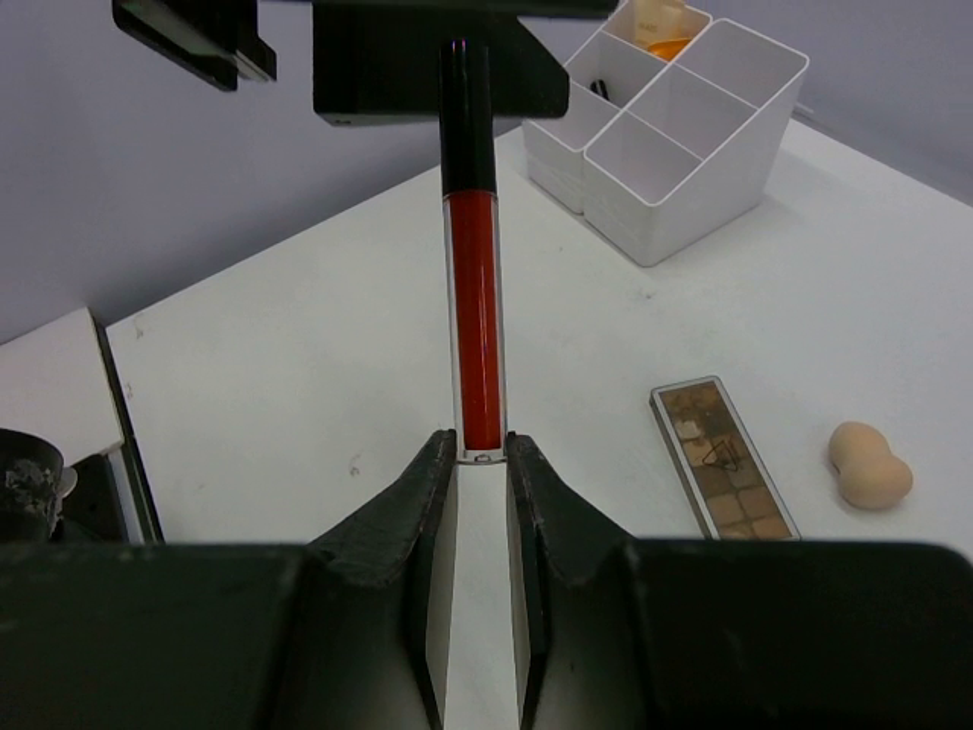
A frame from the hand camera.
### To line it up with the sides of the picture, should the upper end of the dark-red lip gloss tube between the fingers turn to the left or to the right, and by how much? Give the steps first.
Ends: upper (462, 39); lower (484, 463)
Result: Turn it 3° to the right.

